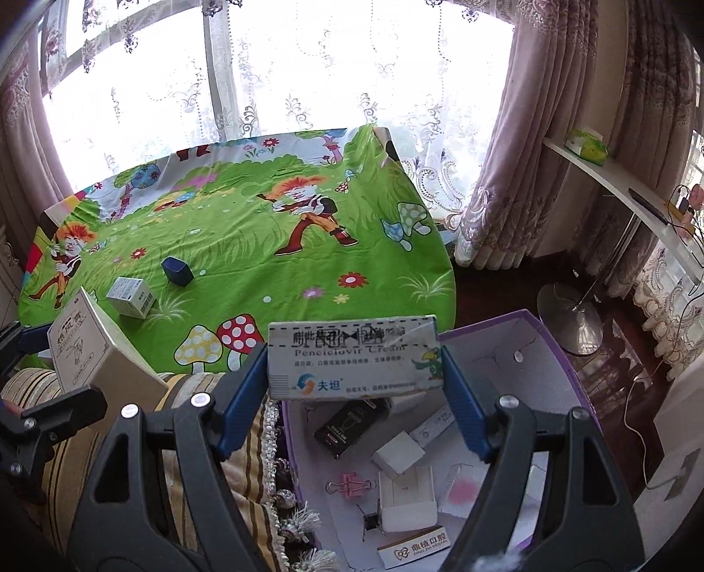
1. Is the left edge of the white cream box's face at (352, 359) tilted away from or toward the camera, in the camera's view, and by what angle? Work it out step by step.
Normal (right, down, forward): [0.06, -0.38, -0.92]
Result: 4 deg toward the camera
